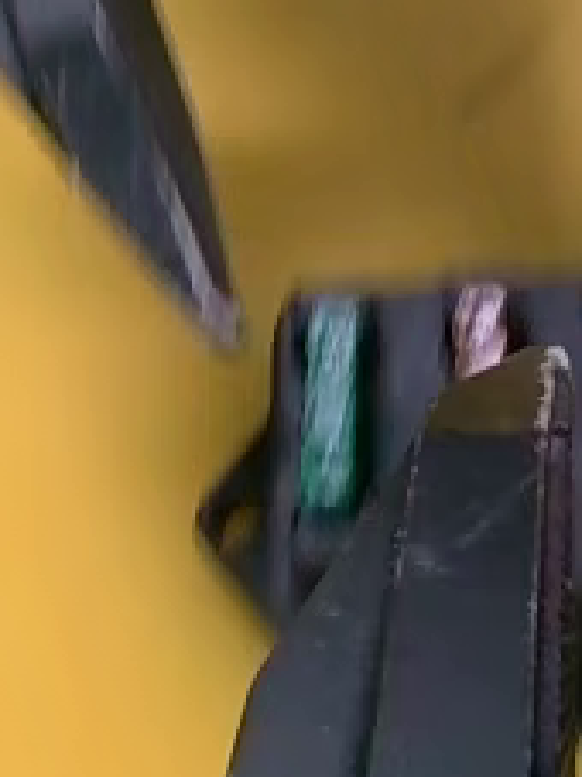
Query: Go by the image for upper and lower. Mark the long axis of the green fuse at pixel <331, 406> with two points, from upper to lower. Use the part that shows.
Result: <333, 298> and <329, 515>
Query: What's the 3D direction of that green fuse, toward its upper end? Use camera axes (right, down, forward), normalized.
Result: (0.03, -0.91, 0.41)
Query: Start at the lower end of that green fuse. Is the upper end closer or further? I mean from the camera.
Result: Further.
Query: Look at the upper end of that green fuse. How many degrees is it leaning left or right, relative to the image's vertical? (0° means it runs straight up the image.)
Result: 1° right.
